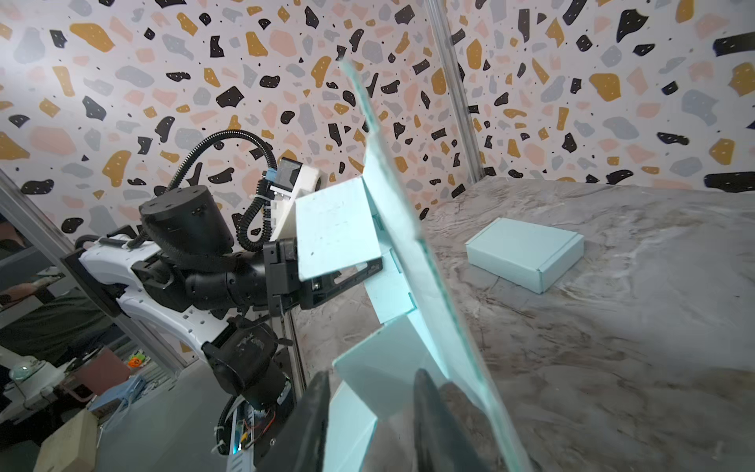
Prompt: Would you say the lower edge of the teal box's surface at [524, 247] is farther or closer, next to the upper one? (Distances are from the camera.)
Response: Closer

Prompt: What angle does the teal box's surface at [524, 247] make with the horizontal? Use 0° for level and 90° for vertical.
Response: 2°

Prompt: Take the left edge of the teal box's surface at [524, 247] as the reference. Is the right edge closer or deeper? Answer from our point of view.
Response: Closer

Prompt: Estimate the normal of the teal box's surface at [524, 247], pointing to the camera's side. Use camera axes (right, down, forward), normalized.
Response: (-0.40, -0.81, -0.42)

